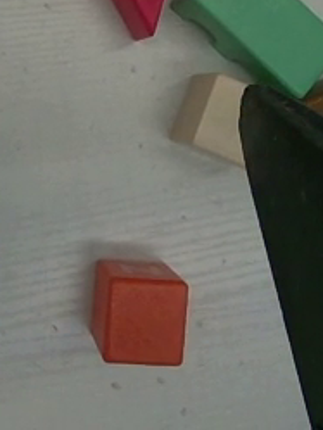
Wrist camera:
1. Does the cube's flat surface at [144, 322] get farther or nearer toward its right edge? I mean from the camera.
farther
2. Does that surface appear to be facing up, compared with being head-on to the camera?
nope
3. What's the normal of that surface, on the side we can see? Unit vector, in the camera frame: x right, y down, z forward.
(0.31, 0.20, -0.93)
